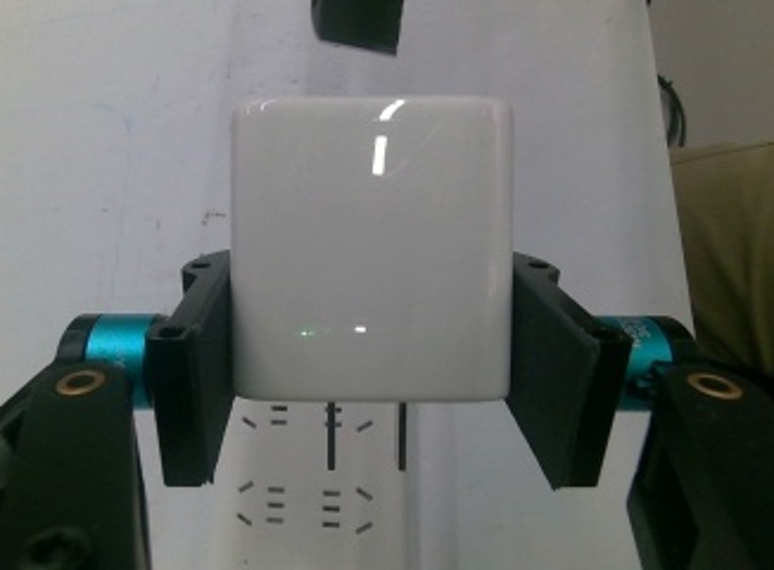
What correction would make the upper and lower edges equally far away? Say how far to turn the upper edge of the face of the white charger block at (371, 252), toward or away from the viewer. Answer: 0 degrees
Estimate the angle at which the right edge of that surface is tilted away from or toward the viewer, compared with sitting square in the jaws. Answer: 3 degrees toward
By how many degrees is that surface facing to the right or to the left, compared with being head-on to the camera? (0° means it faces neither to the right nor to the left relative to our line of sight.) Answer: 3 degrees right
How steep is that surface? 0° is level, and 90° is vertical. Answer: 21 degrees
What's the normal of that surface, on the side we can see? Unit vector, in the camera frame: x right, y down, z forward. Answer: (0.08, 0.06, -0.99)
